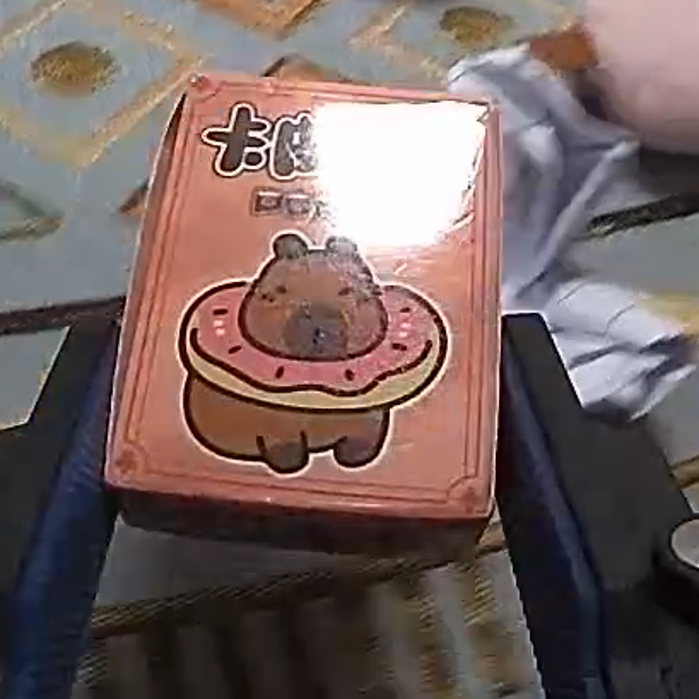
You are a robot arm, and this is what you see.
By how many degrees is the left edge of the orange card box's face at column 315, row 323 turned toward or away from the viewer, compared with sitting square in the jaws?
away by 1 deg
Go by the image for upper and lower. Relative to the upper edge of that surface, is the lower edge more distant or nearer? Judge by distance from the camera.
nearer
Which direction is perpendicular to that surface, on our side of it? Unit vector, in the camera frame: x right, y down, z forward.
(0.03, -0.35, -0.94)
